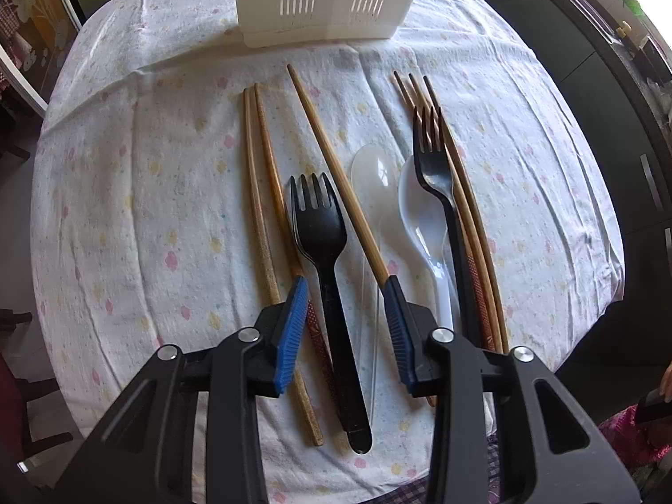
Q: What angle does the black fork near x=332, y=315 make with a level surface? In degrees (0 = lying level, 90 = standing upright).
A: 2°
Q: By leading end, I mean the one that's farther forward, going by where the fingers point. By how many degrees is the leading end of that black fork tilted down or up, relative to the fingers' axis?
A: 63° up
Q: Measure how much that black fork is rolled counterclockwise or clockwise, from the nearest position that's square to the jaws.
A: 12° counterclockwise
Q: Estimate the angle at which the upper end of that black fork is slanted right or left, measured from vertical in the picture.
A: 11° left
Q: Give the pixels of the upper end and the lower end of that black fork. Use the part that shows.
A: x=308, y=173 and x=363, y=454
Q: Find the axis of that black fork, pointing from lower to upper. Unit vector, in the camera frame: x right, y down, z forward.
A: x=-0.18, y=-0.98, z=0.07
